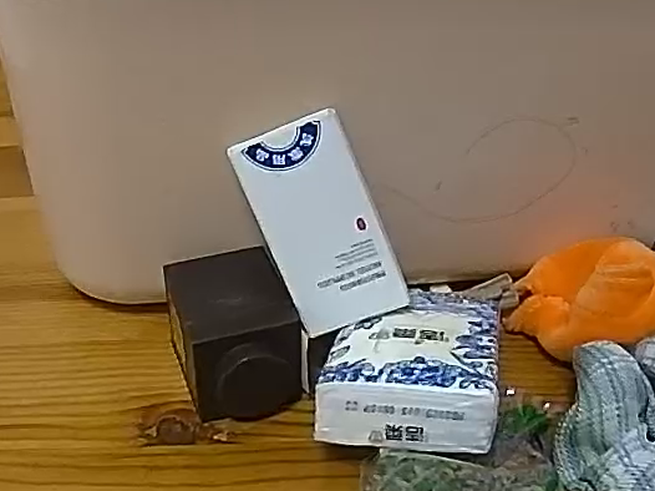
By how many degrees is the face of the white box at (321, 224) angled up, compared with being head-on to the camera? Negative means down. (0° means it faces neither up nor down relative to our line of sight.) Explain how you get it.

Normal (right, down, forward): (-0.01, 0.30, -0.95)
Result: -16

